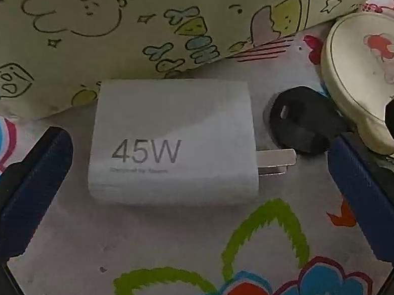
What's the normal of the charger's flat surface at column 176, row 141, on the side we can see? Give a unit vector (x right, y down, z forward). (0.00, -0.31, -0.95)
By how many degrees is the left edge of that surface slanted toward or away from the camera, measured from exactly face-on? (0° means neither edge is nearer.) away from the camera by 3°
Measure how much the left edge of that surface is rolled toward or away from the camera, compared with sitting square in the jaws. away from the camera by 1°
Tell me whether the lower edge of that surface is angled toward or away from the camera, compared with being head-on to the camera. toward the camera
